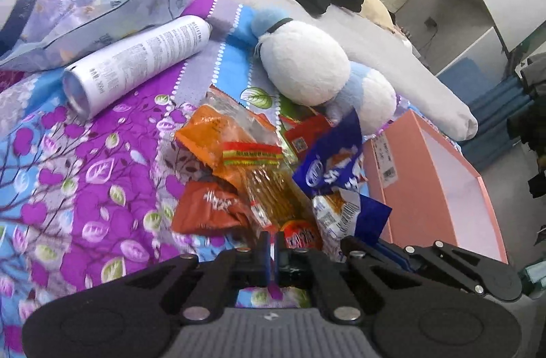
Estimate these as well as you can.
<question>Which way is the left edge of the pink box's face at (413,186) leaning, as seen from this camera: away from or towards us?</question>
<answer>Away</answer>
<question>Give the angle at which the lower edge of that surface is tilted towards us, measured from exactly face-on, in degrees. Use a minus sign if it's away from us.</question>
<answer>19</answer>
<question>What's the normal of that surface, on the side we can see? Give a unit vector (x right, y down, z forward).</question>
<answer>x=-0.86, y=-0.30, z=-0.40</answer>
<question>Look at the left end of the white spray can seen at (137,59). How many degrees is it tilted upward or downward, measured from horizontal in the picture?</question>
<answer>Down by 28°</answer>
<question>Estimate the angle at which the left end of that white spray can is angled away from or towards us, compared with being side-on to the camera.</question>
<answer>Towards by 40°</answer>
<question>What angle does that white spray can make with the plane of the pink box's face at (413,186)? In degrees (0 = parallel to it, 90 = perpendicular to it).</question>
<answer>24°</answer>
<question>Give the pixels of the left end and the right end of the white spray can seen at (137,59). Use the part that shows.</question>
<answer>(68,101) and (211,26)</answer>
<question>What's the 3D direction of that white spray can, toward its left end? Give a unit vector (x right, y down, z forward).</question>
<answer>x=-0.38, y=0.65, z=-0.66</answer>
